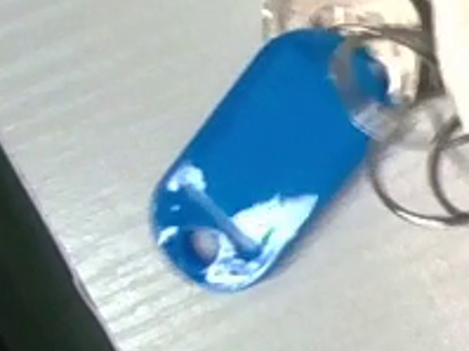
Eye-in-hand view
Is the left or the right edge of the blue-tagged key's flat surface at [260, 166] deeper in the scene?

the left edge

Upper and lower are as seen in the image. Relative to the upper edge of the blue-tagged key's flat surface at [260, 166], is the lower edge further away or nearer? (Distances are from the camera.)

further away

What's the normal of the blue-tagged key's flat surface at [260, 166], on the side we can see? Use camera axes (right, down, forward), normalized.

[-0.47, 0.17, -0.86]

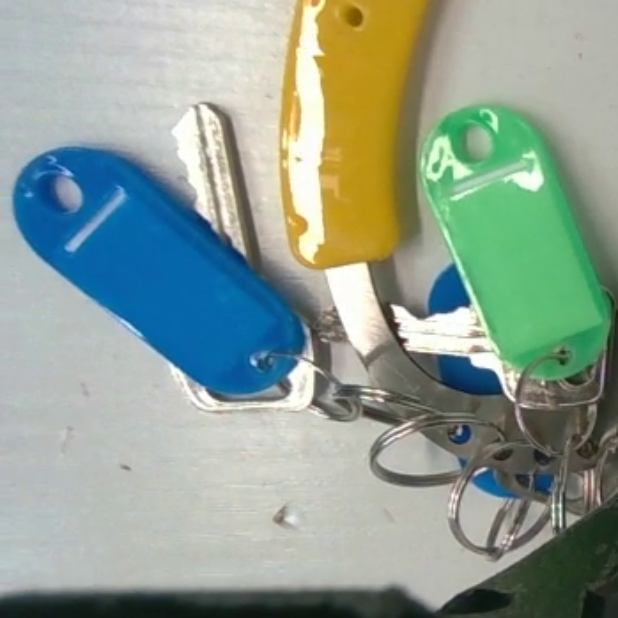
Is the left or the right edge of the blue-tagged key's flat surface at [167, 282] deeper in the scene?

the left edge

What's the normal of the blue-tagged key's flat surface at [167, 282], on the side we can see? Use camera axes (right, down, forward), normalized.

[-0.35, 0.20, -0.92]

